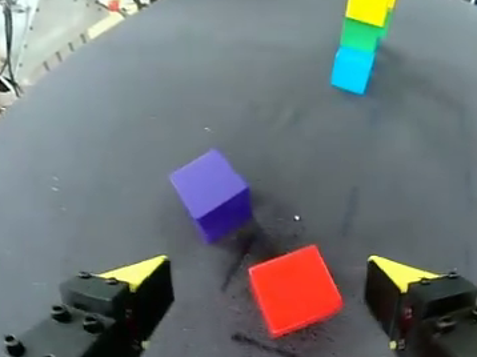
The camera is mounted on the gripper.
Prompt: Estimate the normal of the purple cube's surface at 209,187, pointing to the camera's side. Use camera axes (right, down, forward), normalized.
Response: [-0.06, -0.55, -0.83]

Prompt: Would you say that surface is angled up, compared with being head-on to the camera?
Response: yes

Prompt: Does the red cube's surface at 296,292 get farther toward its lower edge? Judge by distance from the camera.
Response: no

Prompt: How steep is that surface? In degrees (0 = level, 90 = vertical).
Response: 1 deg

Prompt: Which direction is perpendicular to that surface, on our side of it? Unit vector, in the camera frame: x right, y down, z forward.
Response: [-0.08, -0.57, -0.82]

